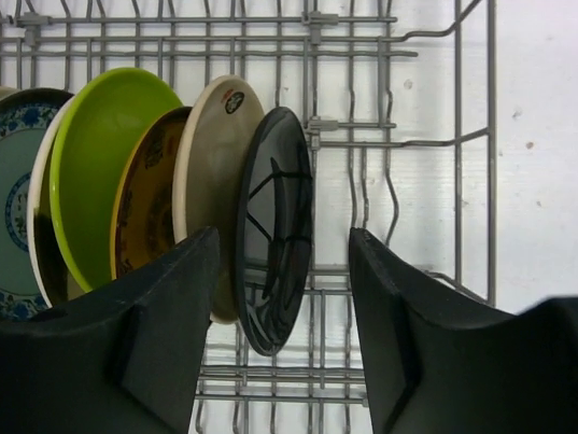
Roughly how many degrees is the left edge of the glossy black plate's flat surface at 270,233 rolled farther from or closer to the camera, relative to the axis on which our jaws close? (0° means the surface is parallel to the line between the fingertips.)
closer to the camera by 74 degrees
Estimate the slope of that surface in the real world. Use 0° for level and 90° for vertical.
74 degrees
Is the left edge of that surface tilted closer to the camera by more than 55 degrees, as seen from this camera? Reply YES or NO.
YES
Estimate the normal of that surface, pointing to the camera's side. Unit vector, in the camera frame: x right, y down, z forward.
x=0.95, y=0.05, z=-0.30
